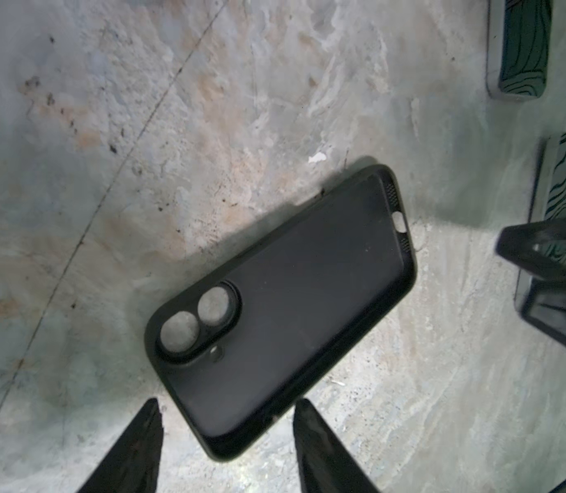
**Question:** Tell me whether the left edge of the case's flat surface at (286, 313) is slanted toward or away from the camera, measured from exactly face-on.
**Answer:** toward

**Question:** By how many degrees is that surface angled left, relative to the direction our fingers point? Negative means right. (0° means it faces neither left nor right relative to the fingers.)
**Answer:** -26

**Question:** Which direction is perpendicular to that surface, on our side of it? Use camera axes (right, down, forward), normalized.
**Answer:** x=0.59, y=0.05, z=-0.81

